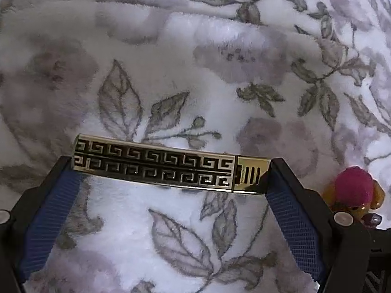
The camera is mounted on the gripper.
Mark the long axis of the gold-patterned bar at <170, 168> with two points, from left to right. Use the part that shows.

<73, 151> and <268, 178>

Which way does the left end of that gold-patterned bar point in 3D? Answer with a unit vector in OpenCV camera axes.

[-0.98, -0.13, -0.16]

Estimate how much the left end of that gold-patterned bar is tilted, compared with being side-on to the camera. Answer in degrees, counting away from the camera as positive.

-5

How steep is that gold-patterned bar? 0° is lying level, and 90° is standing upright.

8 deg.

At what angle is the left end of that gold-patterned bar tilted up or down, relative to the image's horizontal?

Up by 8 deg.

